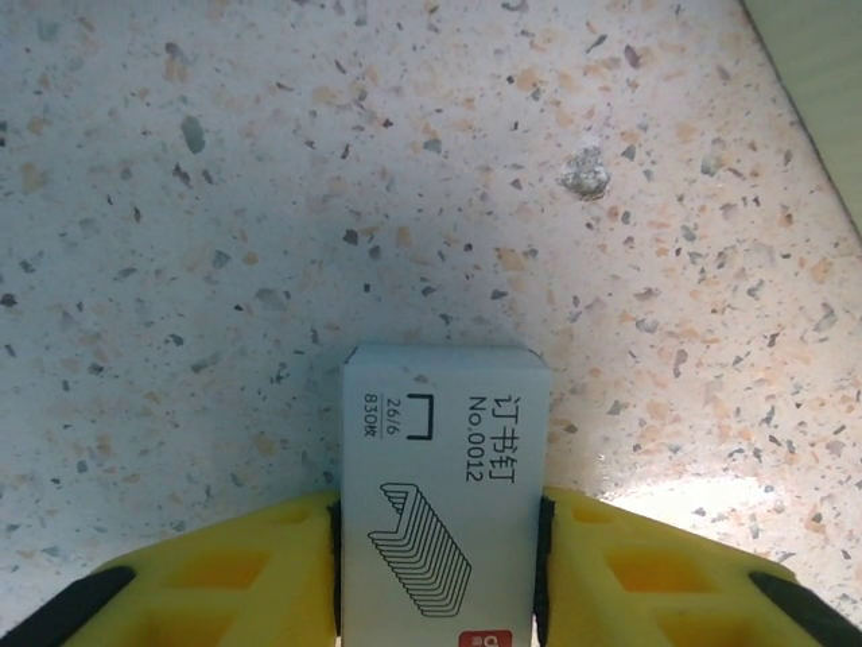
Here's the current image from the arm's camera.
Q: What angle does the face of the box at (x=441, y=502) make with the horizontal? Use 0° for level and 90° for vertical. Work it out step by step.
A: Normal (right, down, forward): x=0.06, y=0.13, z=-0.99
Up: x=0.05, y=0.16, z=-0.99
Result: 2°.
